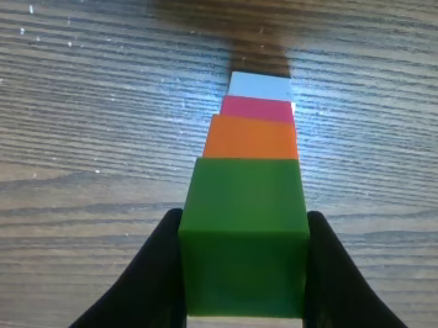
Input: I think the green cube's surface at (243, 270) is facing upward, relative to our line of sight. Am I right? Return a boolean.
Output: false
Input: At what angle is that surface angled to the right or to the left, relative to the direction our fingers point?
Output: left by 2°
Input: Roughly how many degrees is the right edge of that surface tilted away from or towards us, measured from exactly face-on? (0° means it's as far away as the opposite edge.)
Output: towards by 4°
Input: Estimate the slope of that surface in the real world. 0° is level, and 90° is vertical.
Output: 8°
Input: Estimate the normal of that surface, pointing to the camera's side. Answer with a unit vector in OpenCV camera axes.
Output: (-0.11, 0.42, -0.90)
